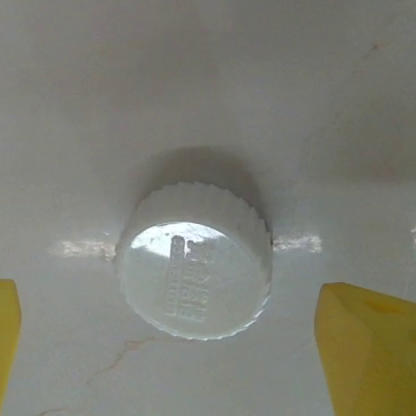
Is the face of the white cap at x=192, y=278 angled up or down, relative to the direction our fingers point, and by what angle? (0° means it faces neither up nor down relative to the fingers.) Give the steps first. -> Normal (right, down, forward): (-0.14, 0.50, -0.85)
Fingers: (-0.08, -0.57, 0.82)
Result: 4 degrees up.
